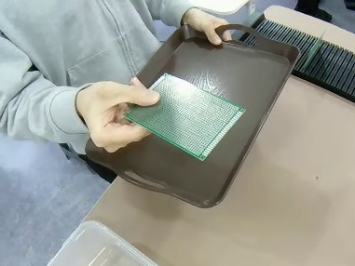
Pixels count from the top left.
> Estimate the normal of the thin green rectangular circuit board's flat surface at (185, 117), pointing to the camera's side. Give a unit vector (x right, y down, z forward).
[-0.21, -0.54, -0.82]
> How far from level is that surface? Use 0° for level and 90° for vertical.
2°
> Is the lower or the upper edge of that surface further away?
upper
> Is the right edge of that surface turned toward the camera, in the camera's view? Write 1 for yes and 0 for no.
1
